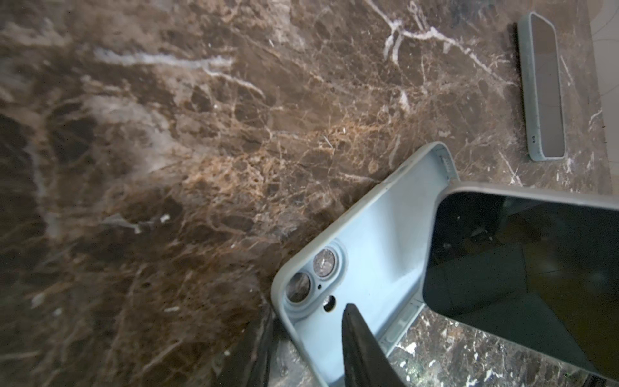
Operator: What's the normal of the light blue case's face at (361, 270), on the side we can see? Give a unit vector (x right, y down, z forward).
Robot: x=0.47, y=-0.02, z=-0.88
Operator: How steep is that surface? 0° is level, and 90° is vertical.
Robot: 2 degrees
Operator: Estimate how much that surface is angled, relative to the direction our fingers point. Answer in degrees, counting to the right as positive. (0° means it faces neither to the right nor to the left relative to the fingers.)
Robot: 29
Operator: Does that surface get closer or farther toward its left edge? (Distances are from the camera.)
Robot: Closer
